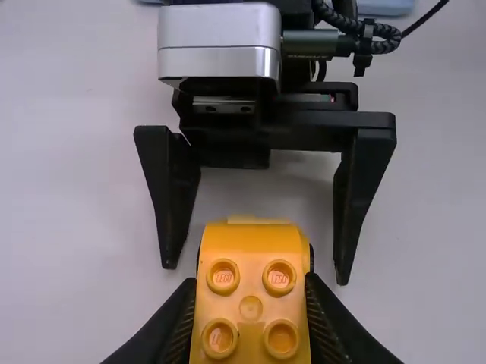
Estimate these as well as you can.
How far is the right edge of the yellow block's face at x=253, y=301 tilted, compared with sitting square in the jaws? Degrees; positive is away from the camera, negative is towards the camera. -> 1
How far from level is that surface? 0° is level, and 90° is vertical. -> 8 deg
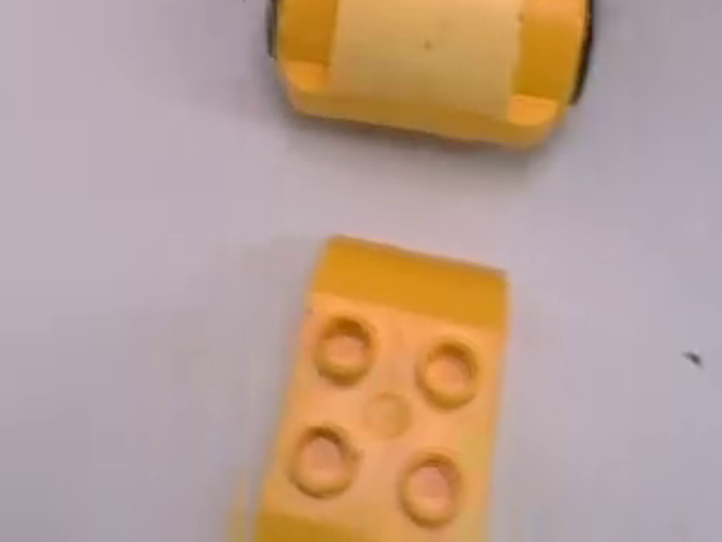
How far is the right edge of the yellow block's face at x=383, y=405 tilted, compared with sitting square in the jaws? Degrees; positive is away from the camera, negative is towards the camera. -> 0
